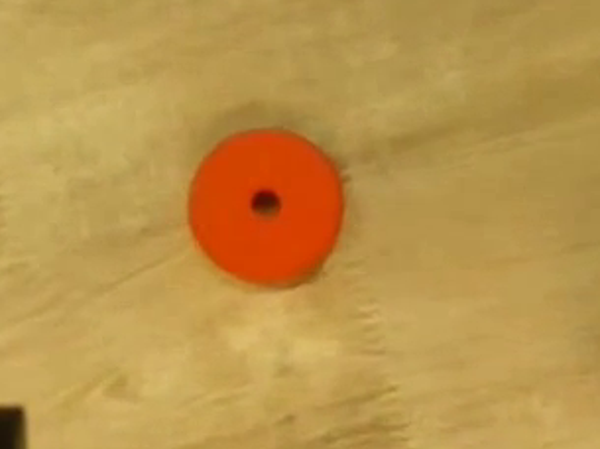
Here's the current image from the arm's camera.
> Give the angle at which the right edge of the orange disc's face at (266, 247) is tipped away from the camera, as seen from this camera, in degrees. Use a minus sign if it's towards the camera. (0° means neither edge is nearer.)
2
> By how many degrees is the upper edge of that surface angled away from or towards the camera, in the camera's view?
away by 3°
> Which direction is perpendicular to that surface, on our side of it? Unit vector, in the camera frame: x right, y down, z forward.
x=0.06, y=-0.06, z=-1.00
